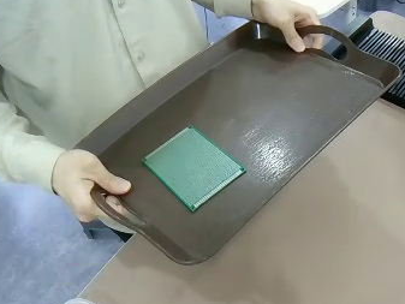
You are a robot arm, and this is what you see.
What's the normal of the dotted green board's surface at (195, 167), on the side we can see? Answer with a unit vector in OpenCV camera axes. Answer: x=-0.25, y=-0.65, z=-0.72
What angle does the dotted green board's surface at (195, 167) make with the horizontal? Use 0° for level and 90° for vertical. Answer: 3 degrees
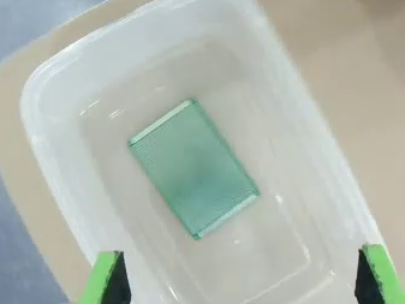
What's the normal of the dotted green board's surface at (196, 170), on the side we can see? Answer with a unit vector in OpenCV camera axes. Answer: x=0.00, y=-0.01, z=-1.00
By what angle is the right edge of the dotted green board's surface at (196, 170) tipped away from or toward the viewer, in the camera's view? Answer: toward by 1 degree
